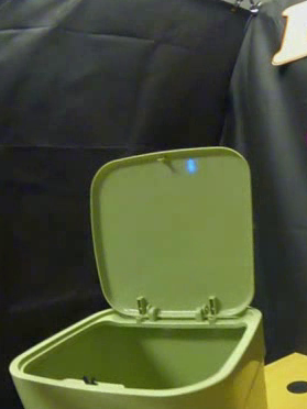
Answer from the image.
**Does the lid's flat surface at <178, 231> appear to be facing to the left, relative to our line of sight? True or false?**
True.

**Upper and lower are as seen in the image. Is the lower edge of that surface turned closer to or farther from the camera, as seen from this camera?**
Farther.

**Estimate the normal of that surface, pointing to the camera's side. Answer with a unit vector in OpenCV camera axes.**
(-0.46, 0.11, -0.88)

